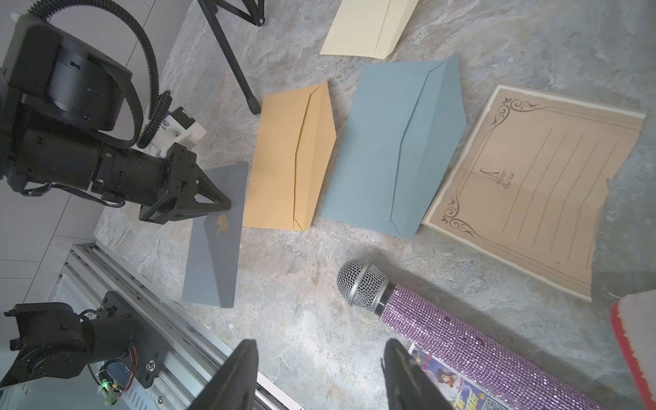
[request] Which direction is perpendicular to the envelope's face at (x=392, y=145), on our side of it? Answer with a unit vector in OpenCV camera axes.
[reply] (-0.34, -0.25, -0.91)
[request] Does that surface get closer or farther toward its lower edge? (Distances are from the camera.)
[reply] closer
